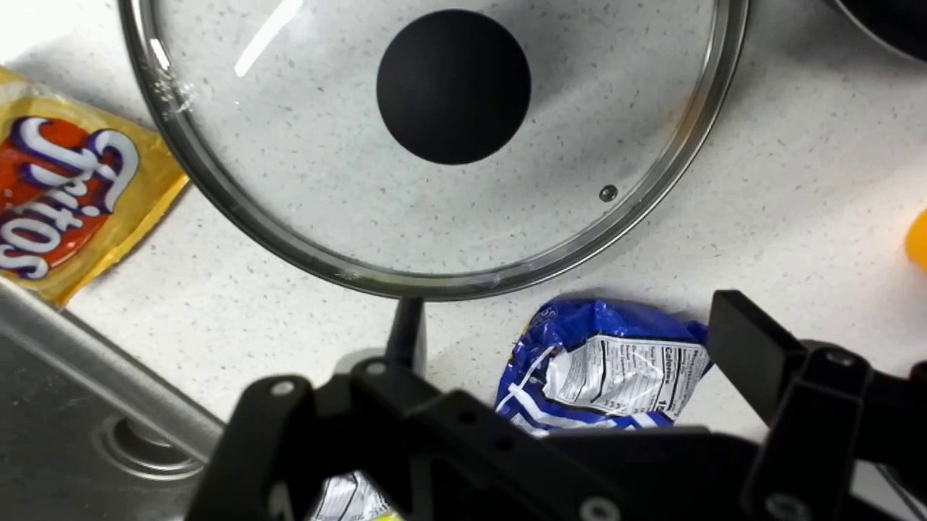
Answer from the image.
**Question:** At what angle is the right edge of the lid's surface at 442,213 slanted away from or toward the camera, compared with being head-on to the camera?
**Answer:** away by 3°

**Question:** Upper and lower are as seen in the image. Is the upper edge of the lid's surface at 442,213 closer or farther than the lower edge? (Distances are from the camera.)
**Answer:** closer

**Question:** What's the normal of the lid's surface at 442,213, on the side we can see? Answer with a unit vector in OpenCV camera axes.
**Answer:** [0.08, 0.55, -0.83]

